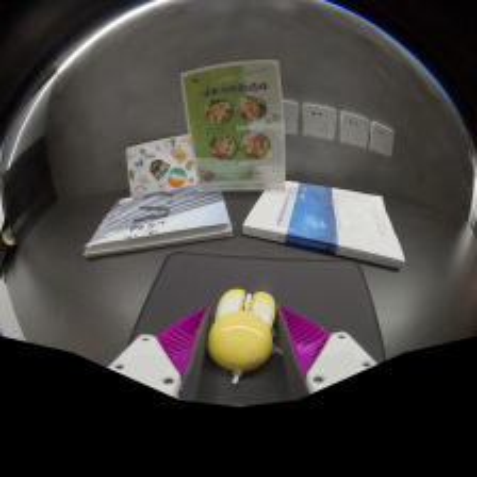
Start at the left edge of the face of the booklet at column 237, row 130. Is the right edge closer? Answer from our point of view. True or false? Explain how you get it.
Normal (right, down, forward): x=-0.14, y=0.62, z=-0.77
Result: True
